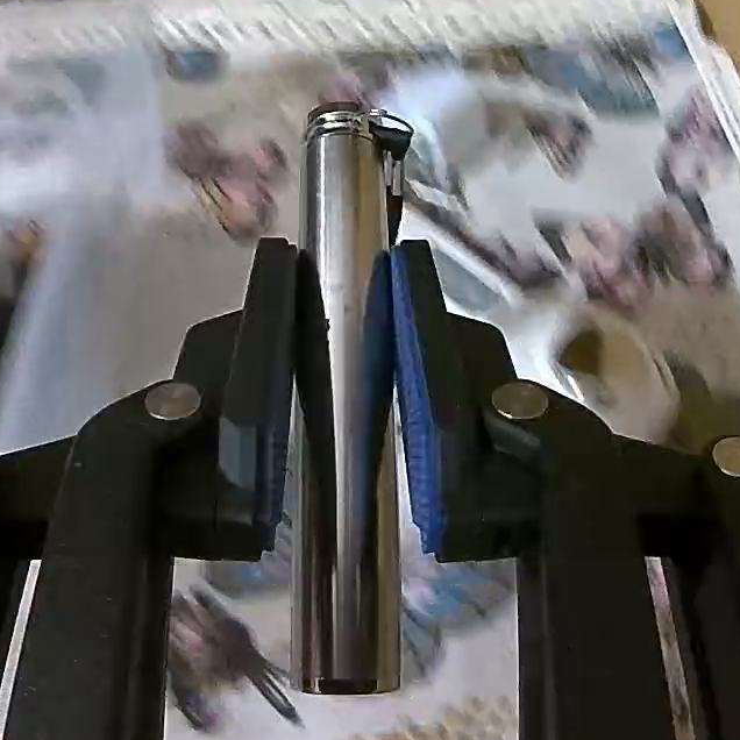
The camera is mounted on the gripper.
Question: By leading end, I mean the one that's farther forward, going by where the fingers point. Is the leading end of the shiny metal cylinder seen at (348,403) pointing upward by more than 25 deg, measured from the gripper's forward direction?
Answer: yes

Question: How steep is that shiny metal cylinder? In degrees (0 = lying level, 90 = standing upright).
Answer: 14 deg

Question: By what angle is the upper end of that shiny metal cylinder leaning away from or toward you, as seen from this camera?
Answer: away from me by 14 deg

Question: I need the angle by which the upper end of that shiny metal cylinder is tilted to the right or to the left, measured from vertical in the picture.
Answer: to the right by 1 deg

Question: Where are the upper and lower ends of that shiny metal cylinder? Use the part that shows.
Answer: (350,106) and (343,693)

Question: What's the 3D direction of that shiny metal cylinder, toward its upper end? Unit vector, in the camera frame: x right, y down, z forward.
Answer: x=0.00, y=-0.97, z=0.26

